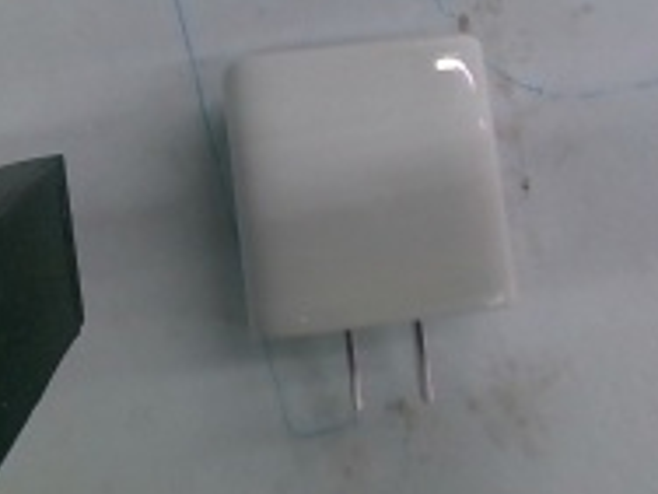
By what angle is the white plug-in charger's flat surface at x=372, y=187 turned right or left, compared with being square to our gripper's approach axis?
2° right
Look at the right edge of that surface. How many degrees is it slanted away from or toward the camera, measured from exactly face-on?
5° away from the camera
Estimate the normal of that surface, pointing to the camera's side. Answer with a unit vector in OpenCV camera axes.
[0.03, -0.03, -1.00]
